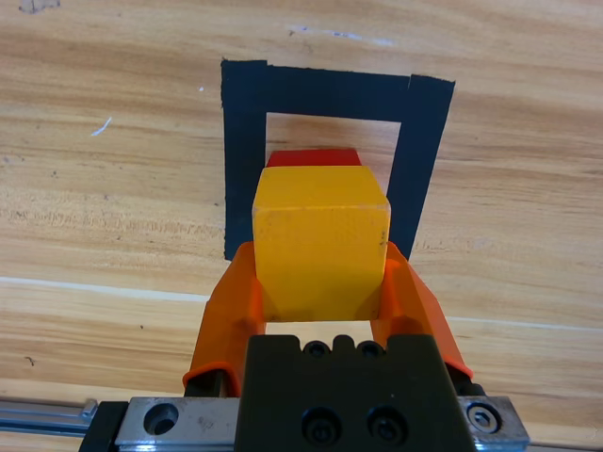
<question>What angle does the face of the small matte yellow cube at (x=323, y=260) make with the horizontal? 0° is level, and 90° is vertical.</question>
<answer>3 degrees</answer>
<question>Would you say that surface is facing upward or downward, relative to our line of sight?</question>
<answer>down</answer>
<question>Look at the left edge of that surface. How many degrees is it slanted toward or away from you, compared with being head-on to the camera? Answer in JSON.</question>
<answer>{"direction": "toward", "degrees": 4}</answer>
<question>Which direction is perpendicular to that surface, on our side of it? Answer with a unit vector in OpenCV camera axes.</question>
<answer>[0.00, 0.42, -0.91]</answer>
